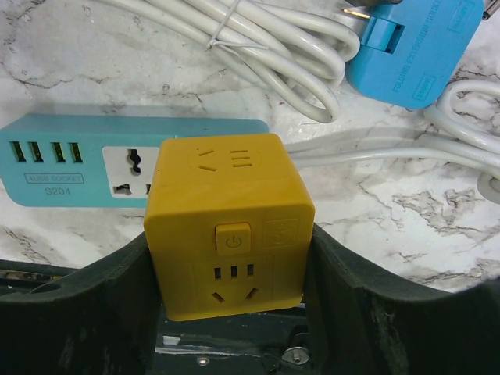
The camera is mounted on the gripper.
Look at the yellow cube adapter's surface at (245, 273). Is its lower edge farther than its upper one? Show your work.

Normal (right, down, forward): [0.15, 0.51, -0.85]
Result: yes

